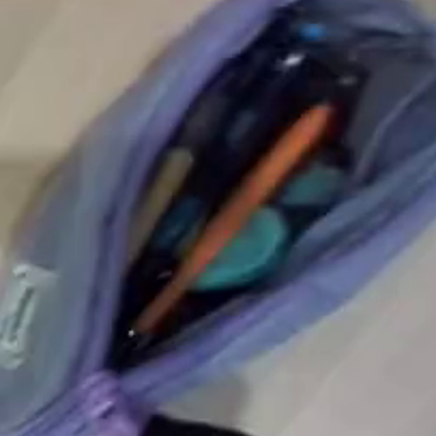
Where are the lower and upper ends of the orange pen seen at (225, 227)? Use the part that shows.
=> (136, 335) and (328, 103)
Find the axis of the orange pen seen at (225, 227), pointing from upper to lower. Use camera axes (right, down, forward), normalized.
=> (-0.56, 0.77, -0.32)
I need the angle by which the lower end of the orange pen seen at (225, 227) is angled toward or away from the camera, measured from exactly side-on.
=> Toward the camera by 19 degrees
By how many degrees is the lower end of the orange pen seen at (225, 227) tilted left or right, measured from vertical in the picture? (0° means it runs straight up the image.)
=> Left by 40 degrees
